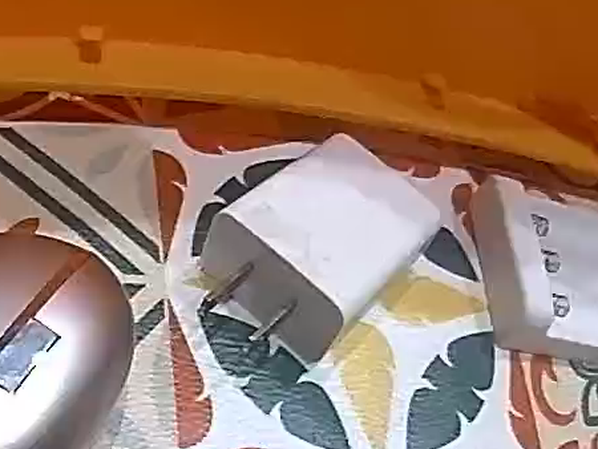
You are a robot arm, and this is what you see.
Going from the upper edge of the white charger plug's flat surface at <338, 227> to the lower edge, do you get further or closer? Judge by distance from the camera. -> closer
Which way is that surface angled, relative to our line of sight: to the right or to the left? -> to the right
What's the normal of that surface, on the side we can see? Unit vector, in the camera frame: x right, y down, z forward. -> [0.33, -0.61, -0.72]
